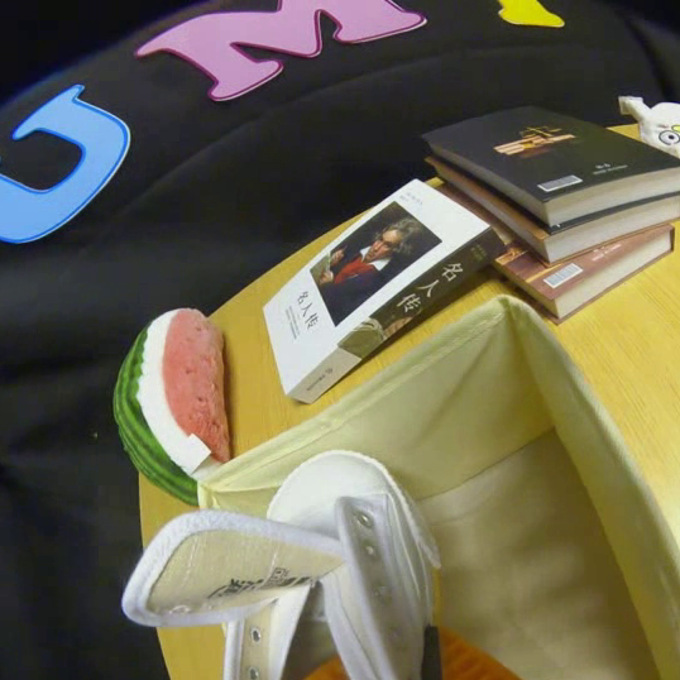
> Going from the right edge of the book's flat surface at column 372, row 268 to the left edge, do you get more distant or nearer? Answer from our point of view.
more distant
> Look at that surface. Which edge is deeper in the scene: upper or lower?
the upper edge
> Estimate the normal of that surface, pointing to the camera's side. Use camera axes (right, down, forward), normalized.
x=-0.68, y=-0.40, z=-0.62
